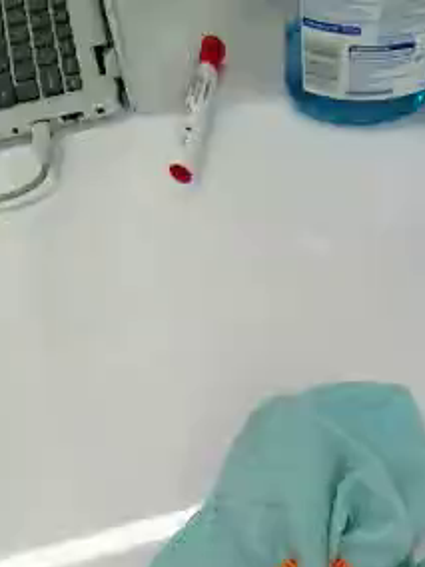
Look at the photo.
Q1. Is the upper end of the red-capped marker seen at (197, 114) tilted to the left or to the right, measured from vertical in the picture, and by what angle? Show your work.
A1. Ends: upper (215, 36); lower (181, 183)
Result: 13 degrees to the right

